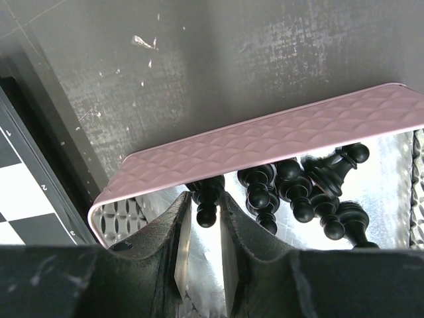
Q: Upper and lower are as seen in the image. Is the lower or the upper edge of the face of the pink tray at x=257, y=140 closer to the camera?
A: the lower edge
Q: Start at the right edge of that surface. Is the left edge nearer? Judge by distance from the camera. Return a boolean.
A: false
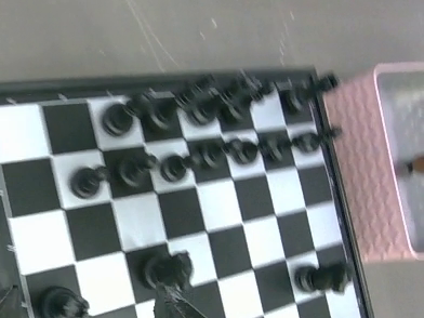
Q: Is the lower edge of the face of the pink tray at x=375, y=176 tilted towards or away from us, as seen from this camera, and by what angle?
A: away from us by 5°
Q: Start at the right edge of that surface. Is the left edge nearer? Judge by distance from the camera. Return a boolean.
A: false
